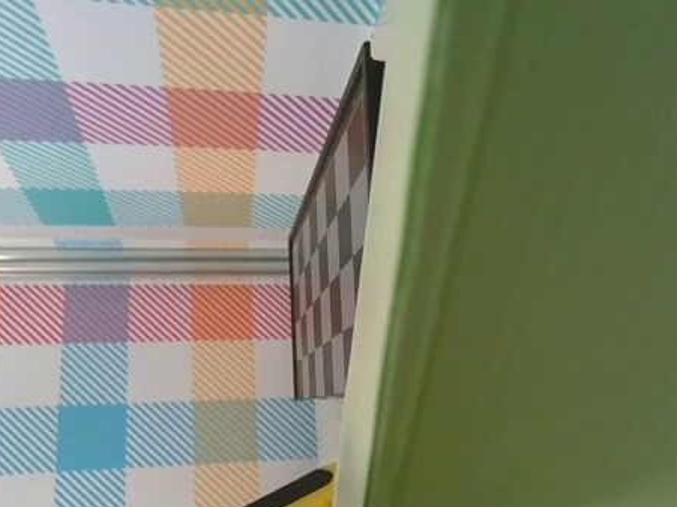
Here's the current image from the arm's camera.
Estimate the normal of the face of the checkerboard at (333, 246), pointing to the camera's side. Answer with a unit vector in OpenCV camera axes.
x=-0.98, y=0.00, z=-0.20
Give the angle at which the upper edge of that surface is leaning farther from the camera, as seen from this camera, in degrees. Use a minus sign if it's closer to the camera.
1
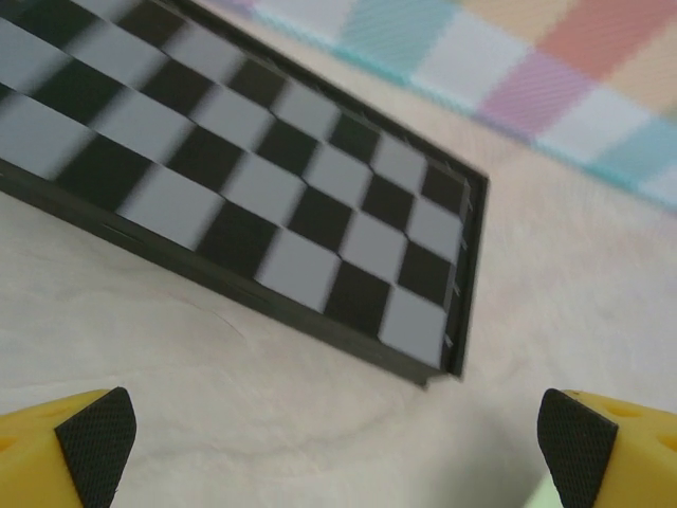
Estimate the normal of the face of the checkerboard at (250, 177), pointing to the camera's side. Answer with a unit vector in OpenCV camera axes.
x=0.39, y=-0.41, z=-0.82
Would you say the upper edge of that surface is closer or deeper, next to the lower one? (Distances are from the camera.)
deeper
